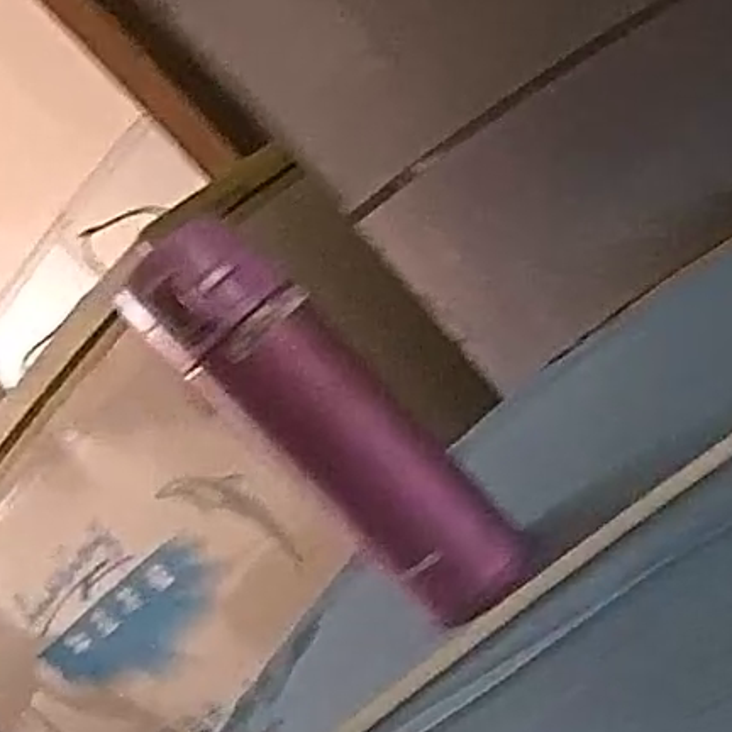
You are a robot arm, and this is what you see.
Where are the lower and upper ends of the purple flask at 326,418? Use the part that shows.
499,601 and 154,239
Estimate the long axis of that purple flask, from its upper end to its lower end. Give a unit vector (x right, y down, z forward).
(0.66, 0.73, 0.17)
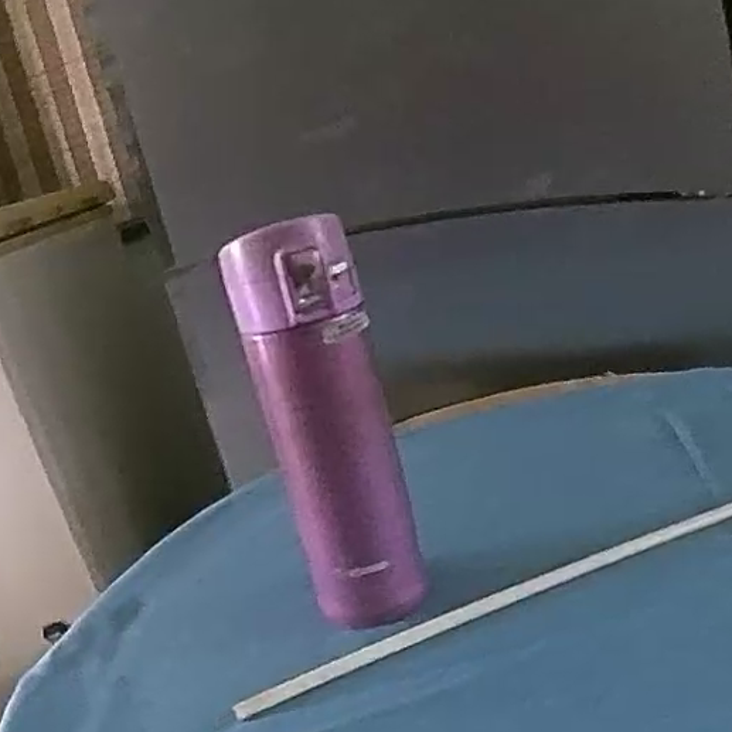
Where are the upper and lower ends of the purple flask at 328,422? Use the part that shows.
271,224 and 384,623
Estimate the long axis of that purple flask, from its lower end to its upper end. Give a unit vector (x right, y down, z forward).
(-0.23, -0.94, -0.27)
